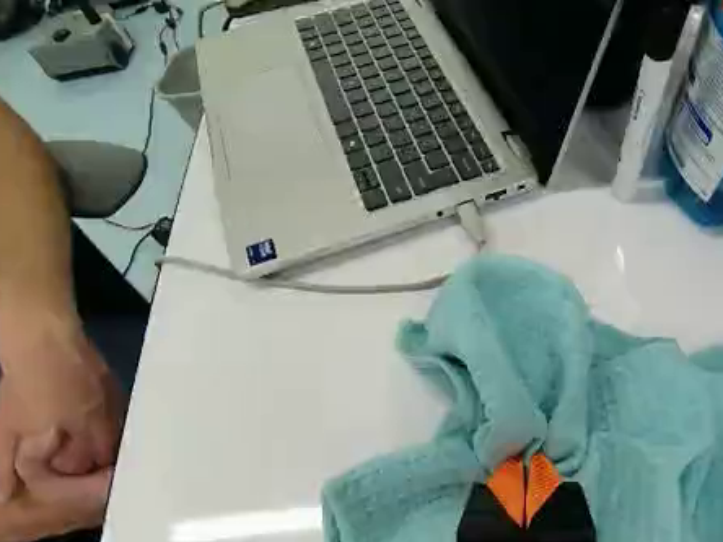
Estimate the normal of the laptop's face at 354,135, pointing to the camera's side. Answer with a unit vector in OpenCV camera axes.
(-0.33, -0.62, -0.72)
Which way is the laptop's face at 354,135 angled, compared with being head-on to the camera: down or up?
Up
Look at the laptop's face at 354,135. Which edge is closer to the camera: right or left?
The right edge
